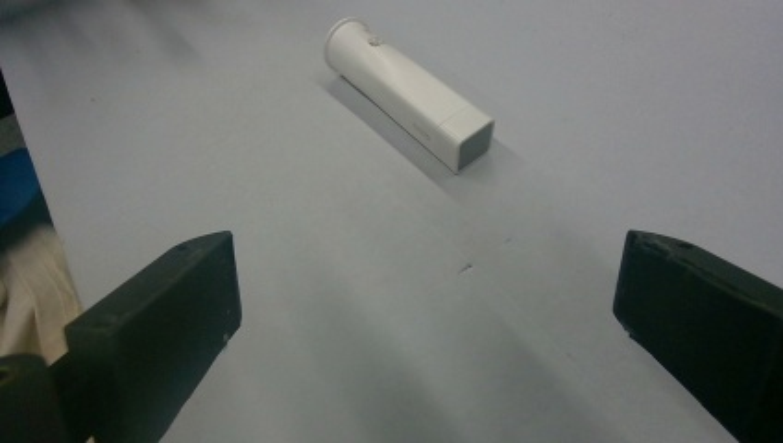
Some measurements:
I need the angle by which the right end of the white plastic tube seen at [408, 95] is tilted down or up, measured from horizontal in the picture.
down by 39 degrees
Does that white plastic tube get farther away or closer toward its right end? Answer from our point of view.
closer
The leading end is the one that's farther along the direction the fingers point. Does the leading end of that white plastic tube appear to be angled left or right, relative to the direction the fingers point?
left
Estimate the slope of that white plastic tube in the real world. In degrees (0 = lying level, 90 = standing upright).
3 degrees
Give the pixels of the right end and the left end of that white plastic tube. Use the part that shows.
[482, 155] and [330, 31]
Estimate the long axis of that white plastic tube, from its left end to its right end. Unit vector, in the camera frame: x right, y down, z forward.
(0.63, 0.66, -0.41)
